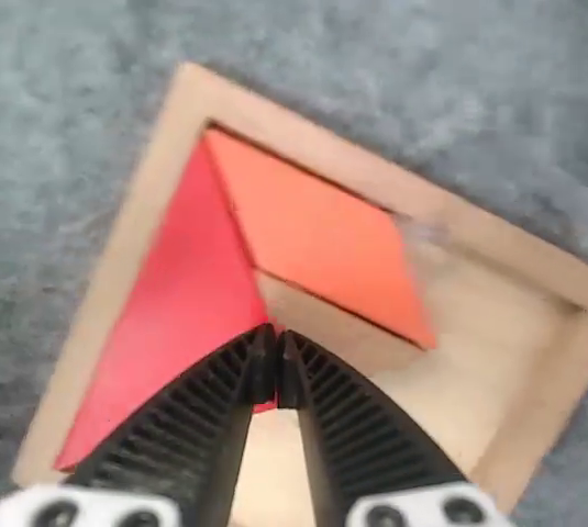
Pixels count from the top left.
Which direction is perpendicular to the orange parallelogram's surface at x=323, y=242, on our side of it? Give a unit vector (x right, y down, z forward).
(-0.02, 0.18, -0.98)

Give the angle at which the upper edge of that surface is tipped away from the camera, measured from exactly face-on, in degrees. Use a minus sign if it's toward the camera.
-8

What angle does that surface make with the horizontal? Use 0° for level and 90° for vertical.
2 deg.

